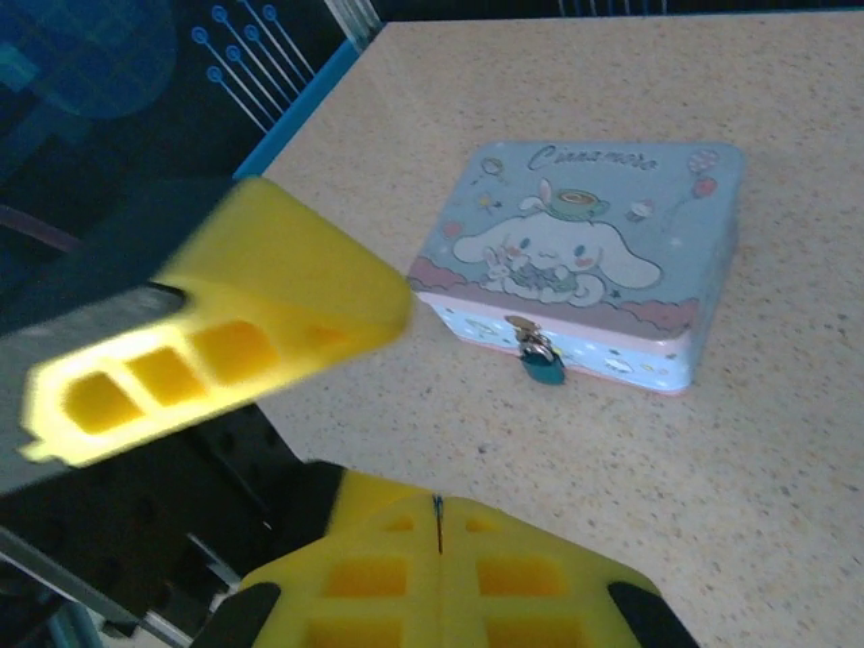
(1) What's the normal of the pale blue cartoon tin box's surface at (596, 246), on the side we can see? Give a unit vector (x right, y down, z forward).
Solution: [-0.43, -0.48, -0.76]
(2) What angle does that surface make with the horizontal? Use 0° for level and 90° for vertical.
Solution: 1°
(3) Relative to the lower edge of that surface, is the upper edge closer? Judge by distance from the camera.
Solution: No
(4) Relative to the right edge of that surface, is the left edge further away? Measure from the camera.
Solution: Yes
